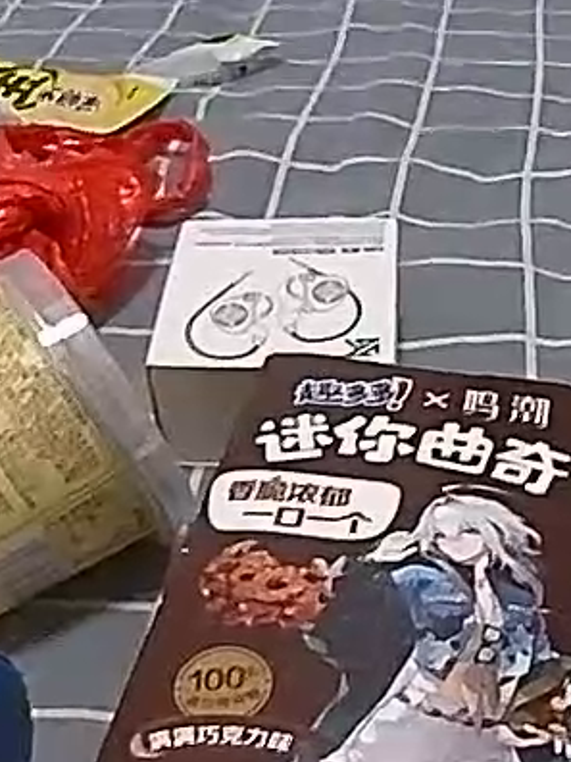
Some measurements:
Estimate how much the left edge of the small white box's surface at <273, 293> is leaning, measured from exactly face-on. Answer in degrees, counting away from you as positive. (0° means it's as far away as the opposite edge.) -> 8
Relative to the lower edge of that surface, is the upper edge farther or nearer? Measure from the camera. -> farther
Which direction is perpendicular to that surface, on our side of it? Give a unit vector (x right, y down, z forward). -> x=-0.08, y=-0.71, z=-0.70
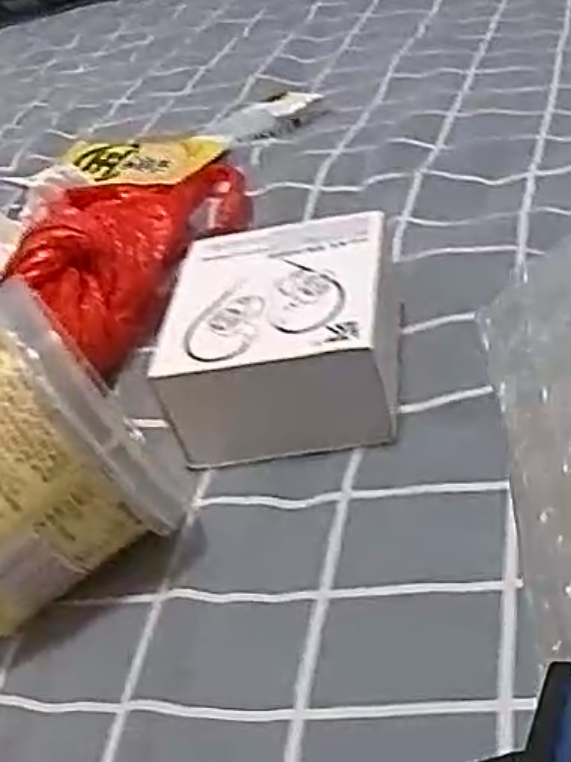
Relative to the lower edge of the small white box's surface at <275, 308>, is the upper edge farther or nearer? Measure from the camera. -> farther
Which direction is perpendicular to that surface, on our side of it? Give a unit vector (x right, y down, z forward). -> x=-0.28, y=-0.71, z=-0.65
